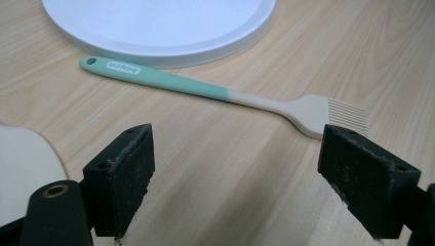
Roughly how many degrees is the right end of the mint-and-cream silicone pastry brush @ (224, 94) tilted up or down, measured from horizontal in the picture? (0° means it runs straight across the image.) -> down by 13°
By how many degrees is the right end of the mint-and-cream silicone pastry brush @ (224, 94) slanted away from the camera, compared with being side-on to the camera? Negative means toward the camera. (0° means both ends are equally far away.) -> -4
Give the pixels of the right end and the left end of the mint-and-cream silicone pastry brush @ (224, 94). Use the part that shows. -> (367, 127) and (80, 61)
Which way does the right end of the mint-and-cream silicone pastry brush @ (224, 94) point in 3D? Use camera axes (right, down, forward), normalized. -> [0.97, 0.23, -0.05]
